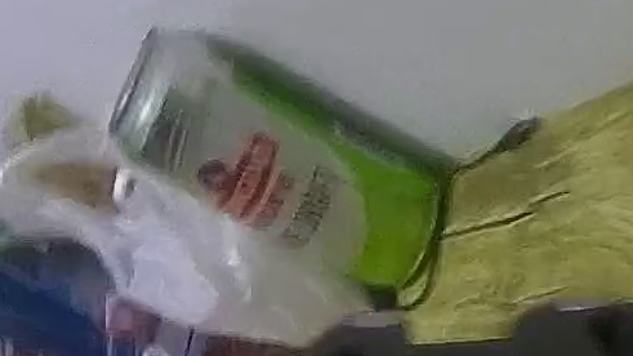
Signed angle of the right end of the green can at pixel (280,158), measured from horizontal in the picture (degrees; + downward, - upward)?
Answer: 29
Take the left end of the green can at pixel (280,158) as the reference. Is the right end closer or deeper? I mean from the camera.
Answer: deeper
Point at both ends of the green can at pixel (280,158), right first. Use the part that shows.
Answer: (436,239) and (131,69)
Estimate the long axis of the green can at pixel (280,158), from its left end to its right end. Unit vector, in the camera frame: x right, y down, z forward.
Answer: x=0.87, y=0.41, z=0.27
